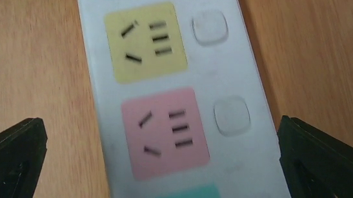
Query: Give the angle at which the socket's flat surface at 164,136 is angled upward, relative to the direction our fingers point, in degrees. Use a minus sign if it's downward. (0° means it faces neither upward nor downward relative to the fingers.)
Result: 38
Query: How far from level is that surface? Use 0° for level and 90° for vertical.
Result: 1°
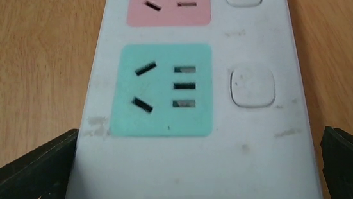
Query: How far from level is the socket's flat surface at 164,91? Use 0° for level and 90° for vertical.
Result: 0°
